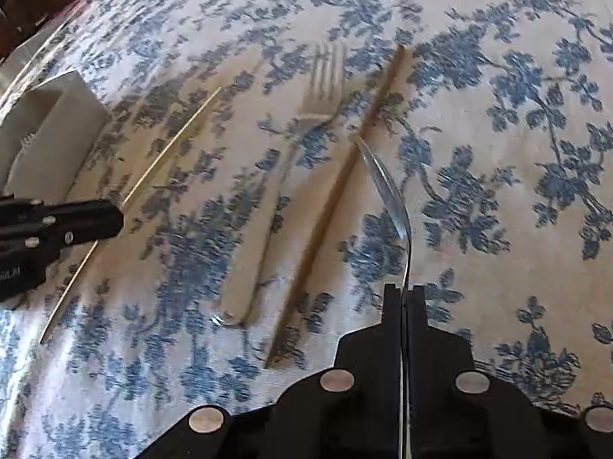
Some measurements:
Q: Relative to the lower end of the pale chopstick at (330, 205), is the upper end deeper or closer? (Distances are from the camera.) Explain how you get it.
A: Ends: upper (403, 47); lower (263, 367)
Axis, lower to upper (right, down, forward): (0.38, -0.84, 0.38)
Result: deeper
